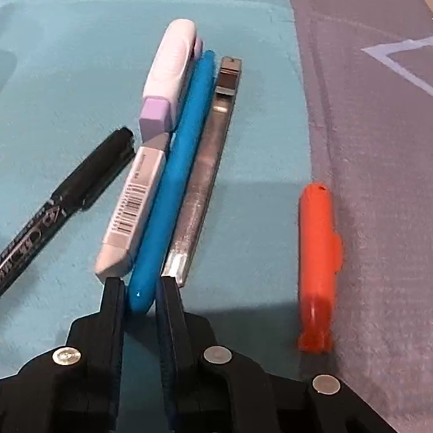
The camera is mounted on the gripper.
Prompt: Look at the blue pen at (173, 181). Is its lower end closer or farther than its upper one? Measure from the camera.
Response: Closer

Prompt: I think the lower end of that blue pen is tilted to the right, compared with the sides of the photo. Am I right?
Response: Nope

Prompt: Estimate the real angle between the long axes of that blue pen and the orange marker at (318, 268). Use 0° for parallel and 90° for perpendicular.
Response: 7°

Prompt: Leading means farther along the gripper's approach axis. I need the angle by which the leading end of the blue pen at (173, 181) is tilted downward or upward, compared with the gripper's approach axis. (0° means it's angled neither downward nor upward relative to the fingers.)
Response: Up by 48°

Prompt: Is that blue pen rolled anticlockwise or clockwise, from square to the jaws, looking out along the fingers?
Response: Clockwise

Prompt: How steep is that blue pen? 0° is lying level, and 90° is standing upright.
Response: 1°

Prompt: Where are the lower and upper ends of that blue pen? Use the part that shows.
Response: (132, 312) and (212, 51)

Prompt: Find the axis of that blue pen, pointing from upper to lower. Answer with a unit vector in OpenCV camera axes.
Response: (-0.21, 0.88, -0.44)

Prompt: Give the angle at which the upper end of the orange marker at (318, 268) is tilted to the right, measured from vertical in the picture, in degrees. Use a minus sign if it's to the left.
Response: 1

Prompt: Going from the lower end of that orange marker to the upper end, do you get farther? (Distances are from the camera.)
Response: Yep

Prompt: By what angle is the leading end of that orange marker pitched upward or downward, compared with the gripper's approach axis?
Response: Up by 49°

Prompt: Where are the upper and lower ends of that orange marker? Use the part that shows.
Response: (316, 183) and (312, 353)

